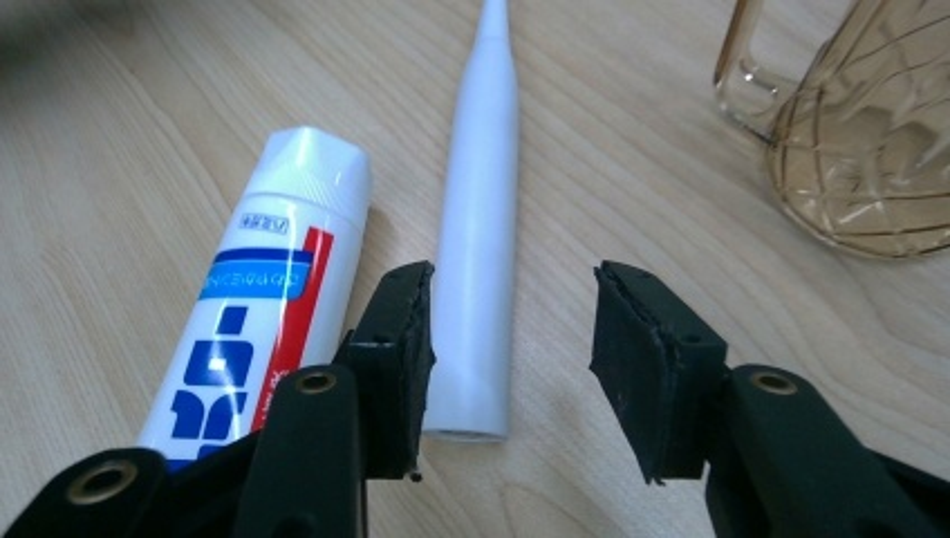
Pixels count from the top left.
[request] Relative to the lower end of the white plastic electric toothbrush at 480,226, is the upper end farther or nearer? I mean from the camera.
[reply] Farther.
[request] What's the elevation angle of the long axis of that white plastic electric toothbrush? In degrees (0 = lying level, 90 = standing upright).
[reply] 1°.
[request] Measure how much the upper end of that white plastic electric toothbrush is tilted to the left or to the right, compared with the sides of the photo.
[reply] 3° to the right.
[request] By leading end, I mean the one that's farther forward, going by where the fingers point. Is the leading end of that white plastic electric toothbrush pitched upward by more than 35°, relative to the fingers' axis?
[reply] Yep.
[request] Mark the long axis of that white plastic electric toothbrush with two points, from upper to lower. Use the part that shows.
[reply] 493,0 and 467,437
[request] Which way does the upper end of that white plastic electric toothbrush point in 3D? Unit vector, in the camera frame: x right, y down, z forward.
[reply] (0.05, -0.89, 0.45)
